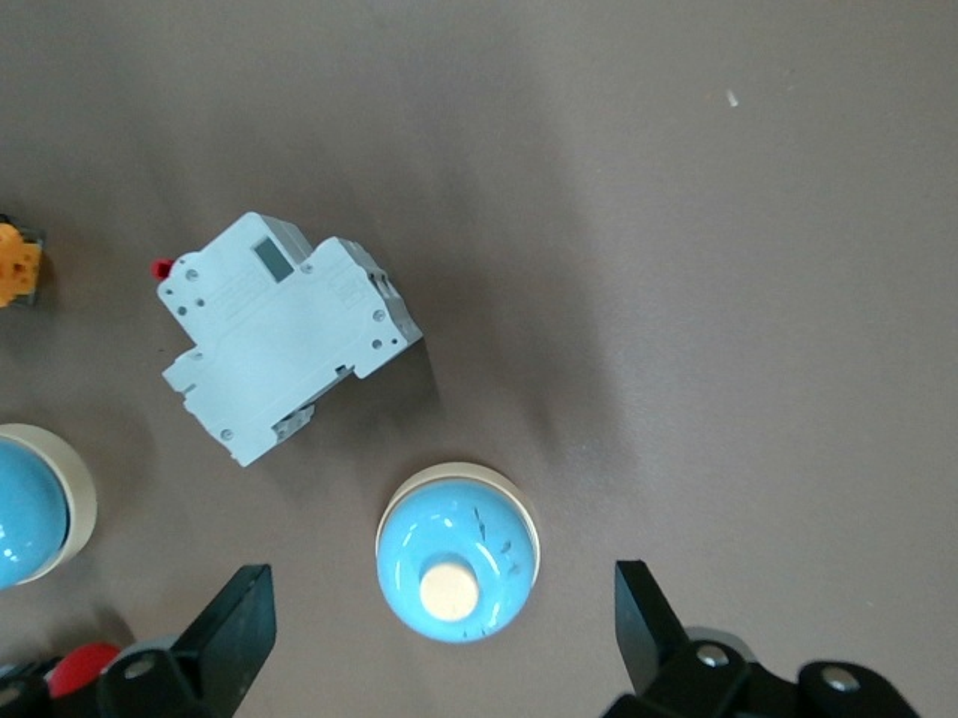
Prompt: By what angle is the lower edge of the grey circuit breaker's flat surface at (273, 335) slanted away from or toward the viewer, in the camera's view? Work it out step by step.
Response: Normal (right, down, forward): x=-0.05, y=0.11, z=-0.99
Result: 5° away

